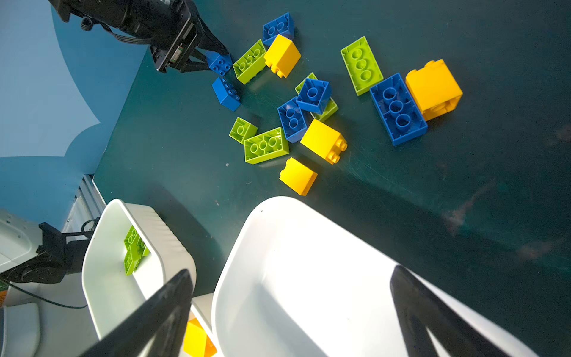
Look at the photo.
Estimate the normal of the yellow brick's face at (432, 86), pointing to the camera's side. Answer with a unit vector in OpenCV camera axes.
[-0.51, -0.14, -0.85]
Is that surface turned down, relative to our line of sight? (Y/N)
N
